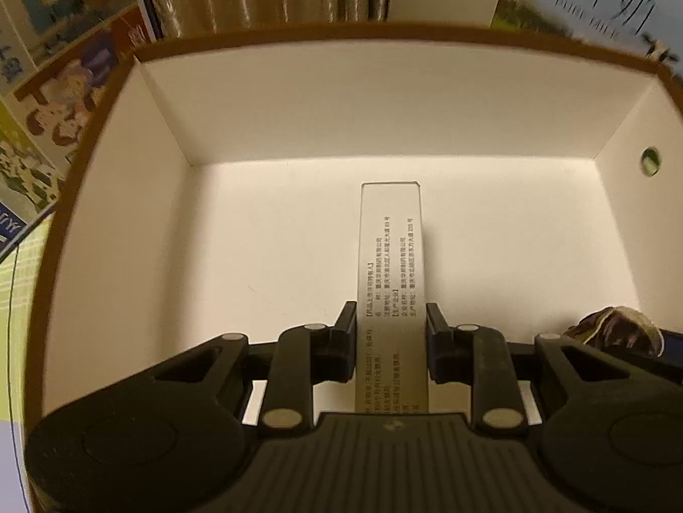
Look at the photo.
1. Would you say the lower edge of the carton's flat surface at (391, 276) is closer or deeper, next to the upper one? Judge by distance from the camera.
Closer.
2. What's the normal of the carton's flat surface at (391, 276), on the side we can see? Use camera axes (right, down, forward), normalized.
x=-0.11, y=-0.38, z=-0.92
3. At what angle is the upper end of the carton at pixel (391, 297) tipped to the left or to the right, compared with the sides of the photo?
0°.
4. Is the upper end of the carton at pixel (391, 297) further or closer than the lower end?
Further.
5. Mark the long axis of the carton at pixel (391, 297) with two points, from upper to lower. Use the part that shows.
(392, 181) and (391, 413)
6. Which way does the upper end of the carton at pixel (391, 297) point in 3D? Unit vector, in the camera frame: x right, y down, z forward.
x=0.06, y=-0.93, z=0.36
